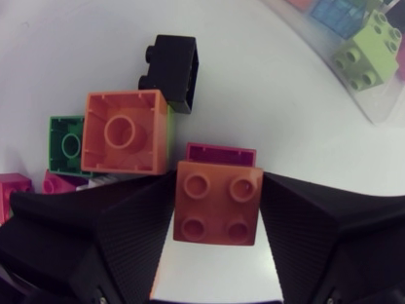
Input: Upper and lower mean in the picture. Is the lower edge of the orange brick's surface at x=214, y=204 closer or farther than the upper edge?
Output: Farther
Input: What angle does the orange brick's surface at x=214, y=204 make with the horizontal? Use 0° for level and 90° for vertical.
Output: 9 degrees
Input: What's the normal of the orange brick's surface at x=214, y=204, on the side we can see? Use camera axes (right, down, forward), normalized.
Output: x=-0.13, y=0.13, z=-0.98
